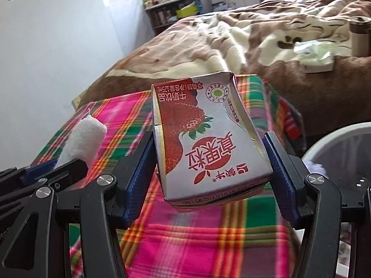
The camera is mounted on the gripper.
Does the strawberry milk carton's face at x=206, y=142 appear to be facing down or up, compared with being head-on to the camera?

Up

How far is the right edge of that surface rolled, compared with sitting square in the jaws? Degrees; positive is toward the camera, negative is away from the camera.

6

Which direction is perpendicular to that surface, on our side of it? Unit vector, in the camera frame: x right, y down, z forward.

x=-0.17, y=-0.47, z=-0.87

